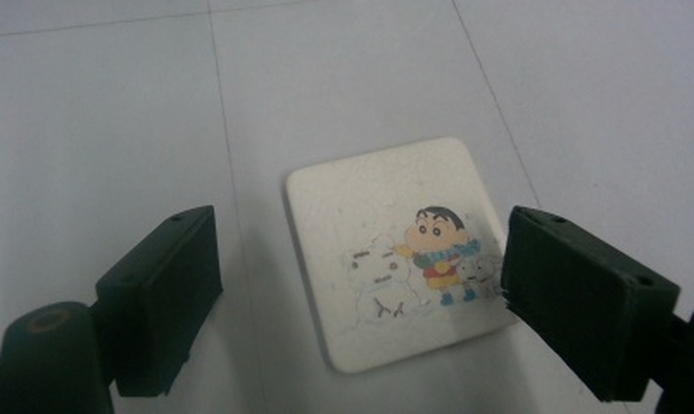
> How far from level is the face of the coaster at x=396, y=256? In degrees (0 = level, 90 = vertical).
1°
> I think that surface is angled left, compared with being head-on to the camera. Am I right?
No
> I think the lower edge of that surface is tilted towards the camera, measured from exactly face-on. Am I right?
Yes
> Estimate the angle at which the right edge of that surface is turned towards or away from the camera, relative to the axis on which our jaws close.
Away from the camera by 2°
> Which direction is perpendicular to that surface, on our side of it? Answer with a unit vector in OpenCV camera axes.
[0.09, -0.34, -0.93]
